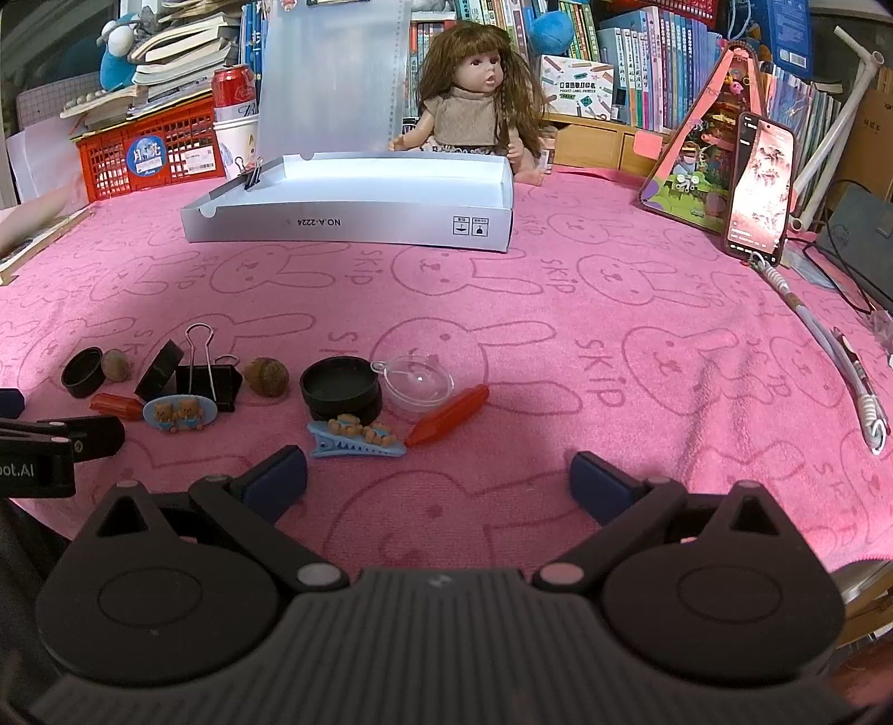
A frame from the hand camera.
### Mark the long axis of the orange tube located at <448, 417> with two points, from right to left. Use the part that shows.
<490, 387> and <405, 446>

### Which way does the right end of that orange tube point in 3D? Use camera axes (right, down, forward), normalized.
x=0.75, y=-0.46, z=0.47

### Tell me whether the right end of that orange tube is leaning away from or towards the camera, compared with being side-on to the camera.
away

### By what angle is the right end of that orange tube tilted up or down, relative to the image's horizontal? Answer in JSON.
{"direction": "up", "degrees": 34}

